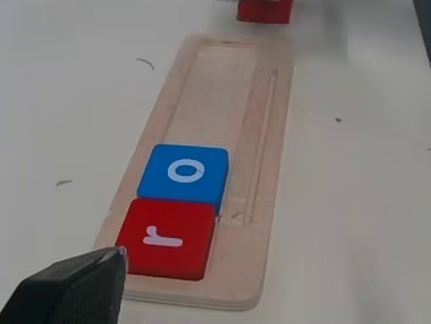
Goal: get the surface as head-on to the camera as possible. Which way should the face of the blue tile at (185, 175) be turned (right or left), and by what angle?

turn it right by 5°

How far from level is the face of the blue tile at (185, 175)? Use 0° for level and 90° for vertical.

2°

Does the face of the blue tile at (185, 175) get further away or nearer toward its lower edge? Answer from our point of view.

nearer

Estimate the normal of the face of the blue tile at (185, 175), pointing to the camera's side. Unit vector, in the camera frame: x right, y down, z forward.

x=-0.02, y=-0.74, z=-0.67

